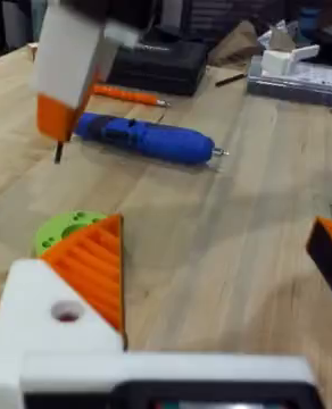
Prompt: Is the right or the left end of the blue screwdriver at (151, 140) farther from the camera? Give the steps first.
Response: Ends: right (227, 156); left (76, 123)
Axis, left to right (right, down, forward): (0.94, 0.25, -0.22)
Result: Left

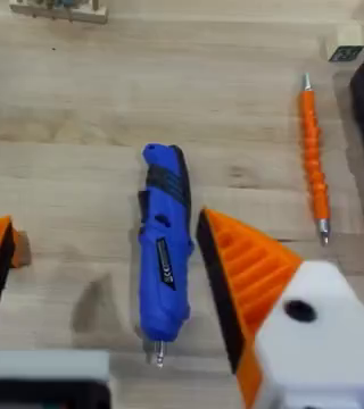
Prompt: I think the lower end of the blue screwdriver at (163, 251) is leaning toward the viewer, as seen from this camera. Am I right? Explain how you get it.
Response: Ends: lower (161, 366); upper (166, 143)
Axis, upper to lower (right, down, forward): (-0.01, 0.94, -0.35)
Result: Yep

